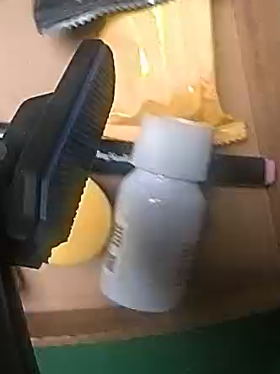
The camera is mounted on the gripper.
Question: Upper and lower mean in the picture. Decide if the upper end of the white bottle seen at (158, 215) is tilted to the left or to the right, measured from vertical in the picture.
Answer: To the right

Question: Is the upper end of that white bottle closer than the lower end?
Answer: Yep

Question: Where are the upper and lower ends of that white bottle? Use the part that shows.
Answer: (178, 118) and (139, 310)

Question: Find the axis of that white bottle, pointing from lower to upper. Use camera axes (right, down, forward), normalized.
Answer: [0.20, -0.97, -0.15]

